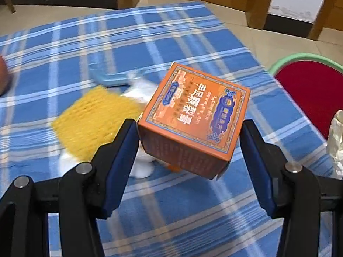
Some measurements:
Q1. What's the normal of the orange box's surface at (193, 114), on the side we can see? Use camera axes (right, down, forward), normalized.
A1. (0.04, -0.37, -0.93)

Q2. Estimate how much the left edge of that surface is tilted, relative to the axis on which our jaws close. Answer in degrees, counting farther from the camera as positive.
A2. -6

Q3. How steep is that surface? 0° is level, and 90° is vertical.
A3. 11 degrees

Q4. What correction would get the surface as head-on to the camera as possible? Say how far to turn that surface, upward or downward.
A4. turn it 25 degrees down

